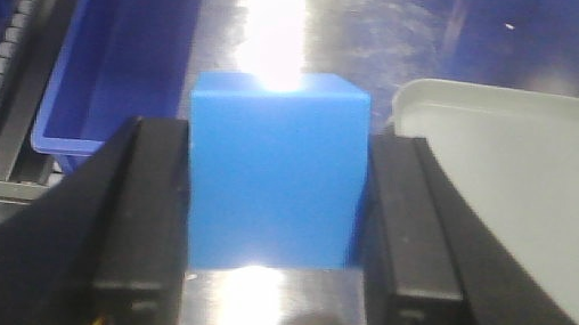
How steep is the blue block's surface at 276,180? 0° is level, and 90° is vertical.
62°
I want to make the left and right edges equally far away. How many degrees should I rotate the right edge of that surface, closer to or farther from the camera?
Turn it 3° closer to the camera
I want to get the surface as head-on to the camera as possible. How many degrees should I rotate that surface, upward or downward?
Turn it 30° up
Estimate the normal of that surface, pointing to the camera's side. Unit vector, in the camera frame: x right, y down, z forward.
x=0.07, y=0.47, z=-0.88
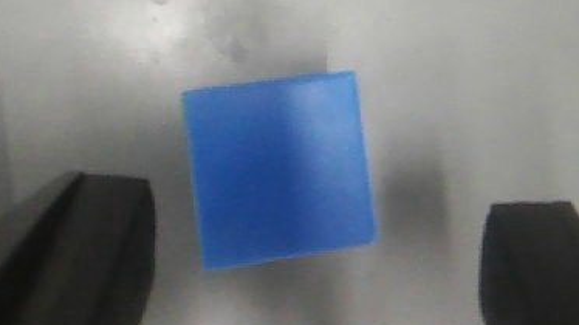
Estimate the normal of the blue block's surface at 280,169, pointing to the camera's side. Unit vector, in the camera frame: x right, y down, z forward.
x=0.15, y=0.13, z=-0.98
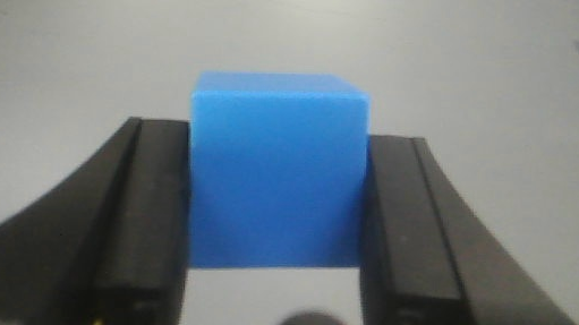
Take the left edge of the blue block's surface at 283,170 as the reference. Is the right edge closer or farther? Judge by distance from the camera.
Farther
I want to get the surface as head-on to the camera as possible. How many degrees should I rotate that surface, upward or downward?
Turn it 33° up
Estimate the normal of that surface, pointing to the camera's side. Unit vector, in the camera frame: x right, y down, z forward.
x=0.25, y=0.52, z=-0.82
